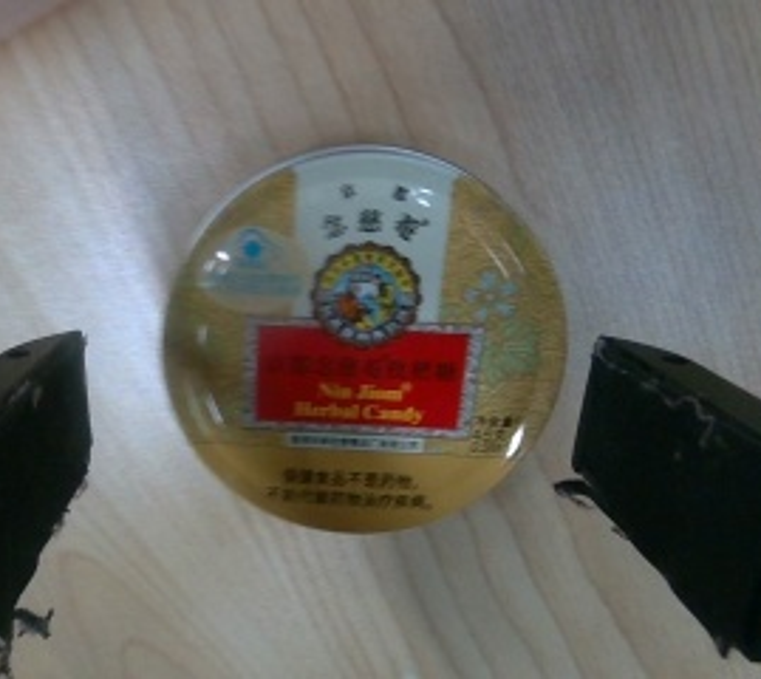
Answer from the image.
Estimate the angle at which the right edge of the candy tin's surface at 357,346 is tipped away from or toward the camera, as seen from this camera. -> Away from the camera by 4°
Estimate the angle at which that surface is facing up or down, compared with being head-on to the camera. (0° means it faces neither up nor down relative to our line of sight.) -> Down by 19°
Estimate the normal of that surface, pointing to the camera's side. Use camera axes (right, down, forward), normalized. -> (0.11, 0.32, -0.94)
